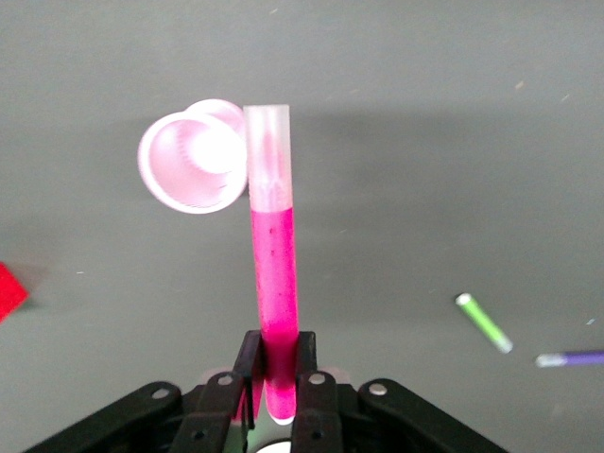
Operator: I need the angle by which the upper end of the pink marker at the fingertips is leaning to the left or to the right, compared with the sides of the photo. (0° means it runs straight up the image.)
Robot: 4 deg left
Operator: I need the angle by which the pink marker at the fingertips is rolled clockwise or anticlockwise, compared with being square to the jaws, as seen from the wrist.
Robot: 2 deg anticlockwise
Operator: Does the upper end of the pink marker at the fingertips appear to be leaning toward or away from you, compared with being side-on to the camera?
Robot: Toward
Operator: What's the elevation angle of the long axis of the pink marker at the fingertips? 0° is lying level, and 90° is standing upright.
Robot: 13 deg
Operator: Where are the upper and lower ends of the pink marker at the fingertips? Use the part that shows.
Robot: x=263, y=105 and x=286, y=423
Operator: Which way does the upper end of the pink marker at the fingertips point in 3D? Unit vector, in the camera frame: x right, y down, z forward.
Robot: [-0.05, -0.97, -0.24]
